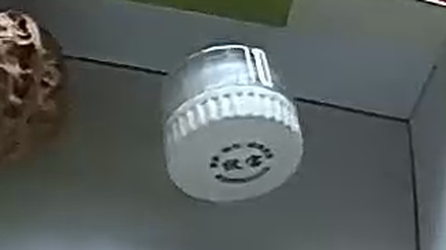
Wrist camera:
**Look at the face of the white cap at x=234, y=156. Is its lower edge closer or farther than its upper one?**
farther

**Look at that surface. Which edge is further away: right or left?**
the right edge

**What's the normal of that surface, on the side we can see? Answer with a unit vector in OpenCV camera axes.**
(0.13, 0.71, -0.69)

